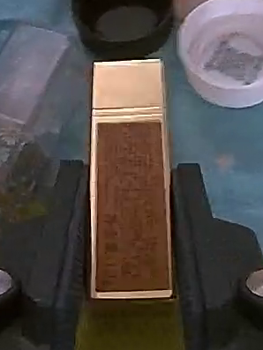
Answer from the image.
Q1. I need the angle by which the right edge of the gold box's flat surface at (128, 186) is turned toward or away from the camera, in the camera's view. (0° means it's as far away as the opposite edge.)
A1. 5 degrees toward the camera.

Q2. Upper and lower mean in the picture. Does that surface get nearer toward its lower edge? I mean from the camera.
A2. Yep.

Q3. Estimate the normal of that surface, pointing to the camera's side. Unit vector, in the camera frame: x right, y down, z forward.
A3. x=-0.07, y=-0.45, z=-0.89

